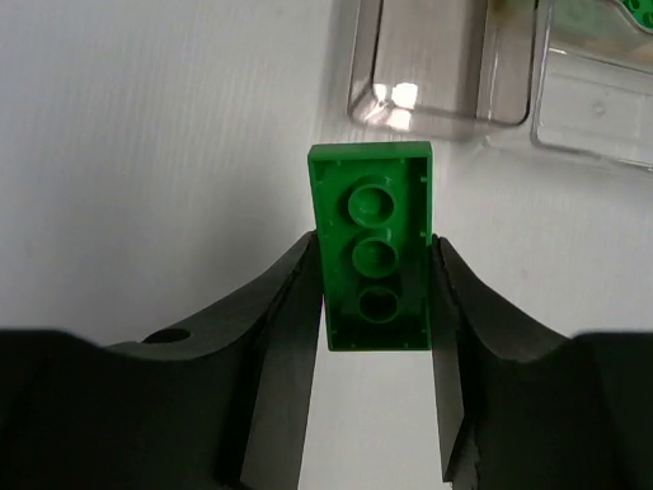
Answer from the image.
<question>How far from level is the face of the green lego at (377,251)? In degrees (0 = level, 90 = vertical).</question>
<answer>25 deg</answer>
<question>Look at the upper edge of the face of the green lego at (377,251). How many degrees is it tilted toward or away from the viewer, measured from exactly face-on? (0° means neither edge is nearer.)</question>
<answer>toward the viewer by 27 deg</answer>
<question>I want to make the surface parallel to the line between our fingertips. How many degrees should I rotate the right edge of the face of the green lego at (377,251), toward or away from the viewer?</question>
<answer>turn it toward the viewer by 4 deg</answer>
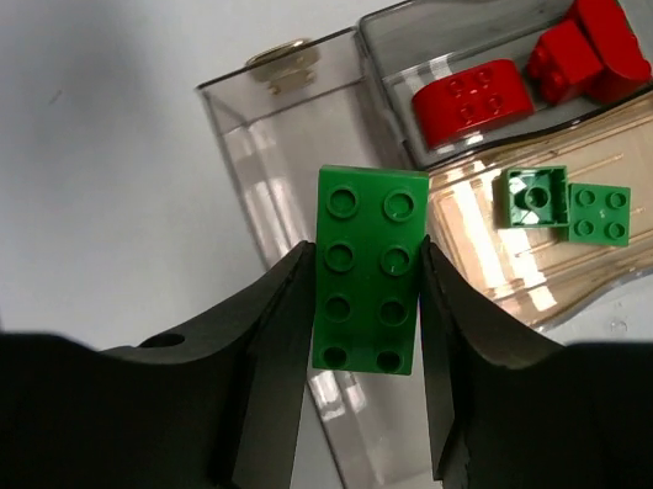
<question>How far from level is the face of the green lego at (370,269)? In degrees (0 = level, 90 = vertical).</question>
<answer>10 deg</answer>
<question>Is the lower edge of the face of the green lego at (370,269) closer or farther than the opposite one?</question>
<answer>farther</answer>
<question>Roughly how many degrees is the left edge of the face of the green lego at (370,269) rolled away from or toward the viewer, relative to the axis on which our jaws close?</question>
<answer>0 deg</answer>
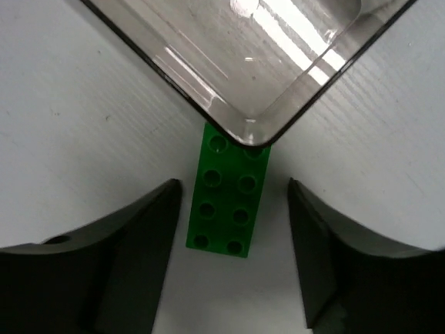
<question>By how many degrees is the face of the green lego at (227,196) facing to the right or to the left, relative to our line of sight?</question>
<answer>to the left by 3 deg</answer>
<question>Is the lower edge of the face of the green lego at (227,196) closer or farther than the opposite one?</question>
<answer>farther</answer>
